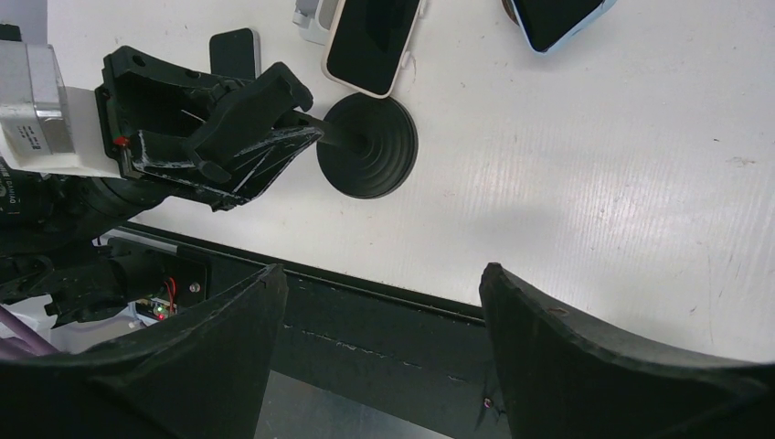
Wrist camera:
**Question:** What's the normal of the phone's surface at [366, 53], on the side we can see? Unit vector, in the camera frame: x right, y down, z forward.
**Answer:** [0.48, 0.31, -0.82]

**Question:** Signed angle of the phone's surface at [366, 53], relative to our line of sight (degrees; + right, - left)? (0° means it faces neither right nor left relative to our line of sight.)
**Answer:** 26

